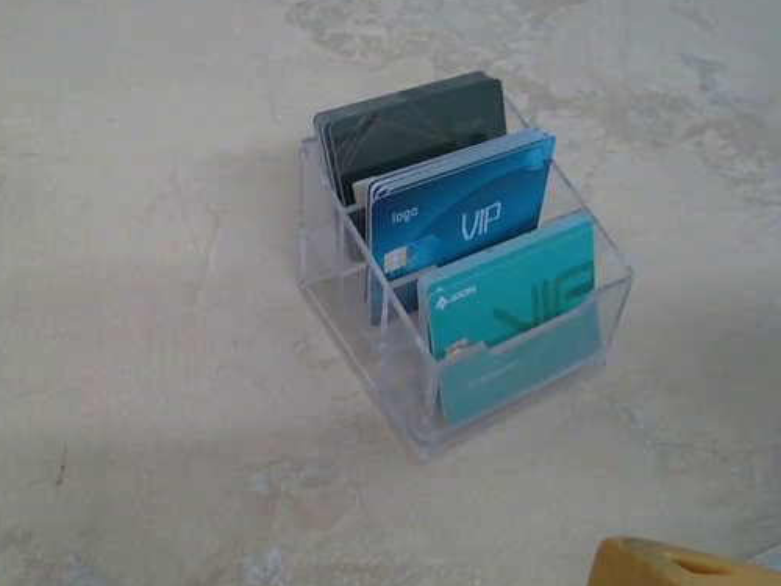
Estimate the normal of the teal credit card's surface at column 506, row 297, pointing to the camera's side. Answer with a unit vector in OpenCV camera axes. x=0.58, y=0.17, z=-0.79
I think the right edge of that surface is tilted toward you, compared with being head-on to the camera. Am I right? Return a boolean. False
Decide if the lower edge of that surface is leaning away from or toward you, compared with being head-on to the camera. Away from me
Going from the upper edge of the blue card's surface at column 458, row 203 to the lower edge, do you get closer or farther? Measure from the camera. Farther
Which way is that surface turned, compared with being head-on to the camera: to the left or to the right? To the right
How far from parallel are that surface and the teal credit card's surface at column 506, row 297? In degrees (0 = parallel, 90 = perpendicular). 13 degrees
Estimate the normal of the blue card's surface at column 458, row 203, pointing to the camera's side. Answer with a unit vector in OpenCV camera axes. x=0.61, y=0.37, z=-0.70
